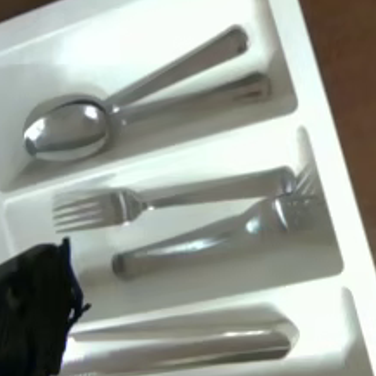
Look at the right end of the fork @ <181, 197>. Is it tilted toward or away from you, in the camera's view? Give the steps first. Ends: right <295, 179>; left <53, 217>
Axis, left to right (right, down, forward): [0.87, -0.12, -0.47]
Result: Toward
